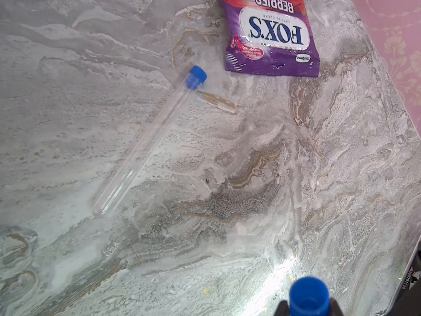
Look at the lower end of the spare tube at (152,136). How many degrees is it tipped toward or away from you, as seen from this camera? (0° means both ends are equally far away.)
Toward by 12 deg
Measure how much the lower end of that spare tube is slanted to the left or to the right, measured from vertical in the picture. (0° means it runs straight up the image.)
Left by 34 deg
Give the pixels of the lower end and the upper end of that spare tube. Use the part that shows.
(98,215) and (199,66)
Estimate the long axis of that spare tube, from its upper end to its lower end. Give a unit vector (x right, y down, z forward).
[-0.48, 0.85, -0.23]
